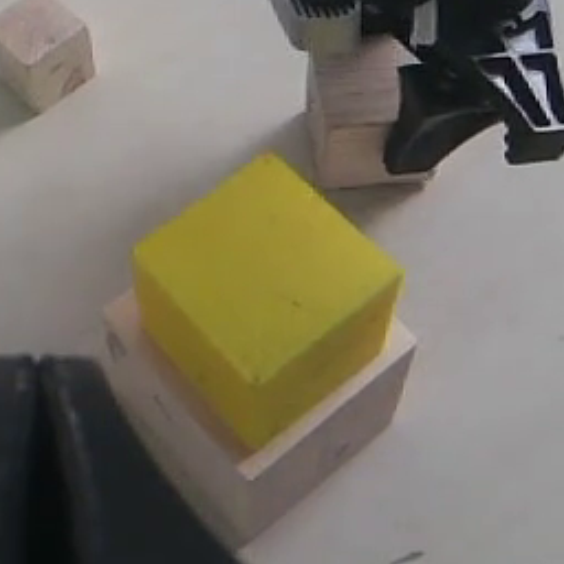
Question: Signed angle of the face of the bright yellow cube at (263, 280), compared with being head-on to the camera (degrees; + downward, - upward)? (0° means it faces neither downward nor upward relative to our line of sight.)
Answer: -26

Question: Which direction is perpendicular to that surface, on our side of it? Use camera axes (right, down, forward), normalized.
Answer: [0.07, -0.43, -0.90]

